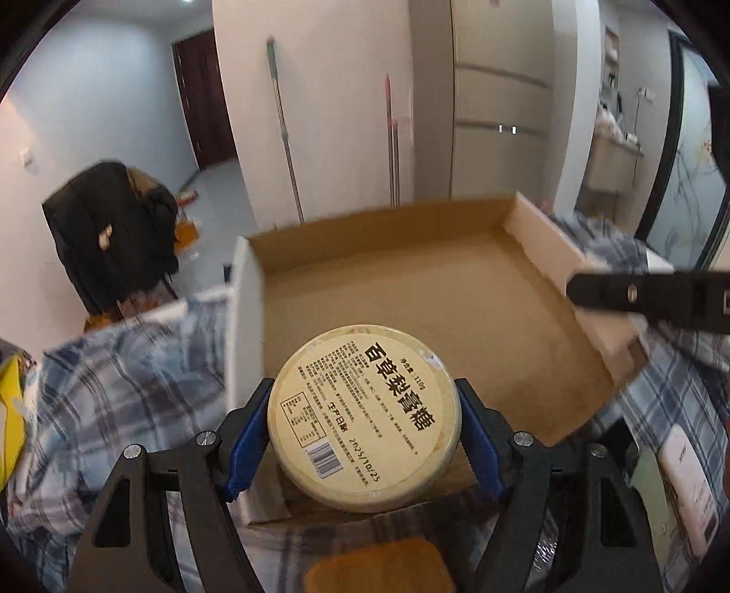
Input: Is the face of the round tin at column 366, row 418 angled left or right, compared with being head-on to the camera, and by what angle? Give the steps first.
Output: Normal (right, down, forward): [-0.07, -0.58, -0.81]
Result: 4 deg left
